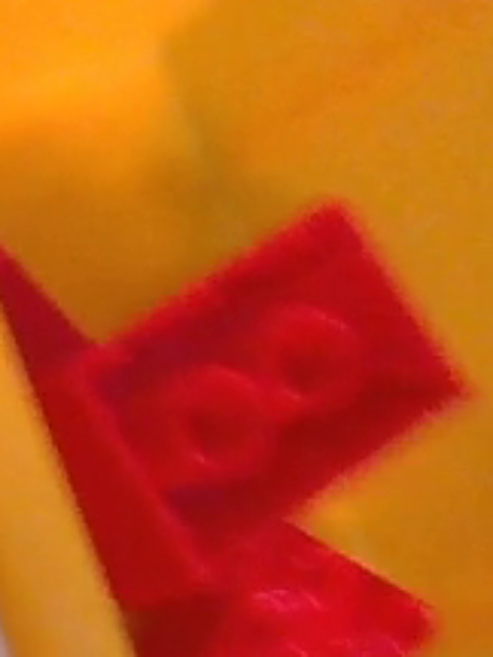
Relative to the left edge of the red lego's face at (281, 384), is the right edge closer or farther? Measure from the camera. farther
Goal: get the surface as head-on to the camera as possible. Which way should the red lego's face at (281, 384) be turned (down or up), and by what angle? turn it 13 degrees down
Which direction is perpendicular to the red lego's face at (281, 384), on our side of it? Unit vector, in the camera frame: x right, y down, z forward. x=0.56, y=-0.22, z=-0.80
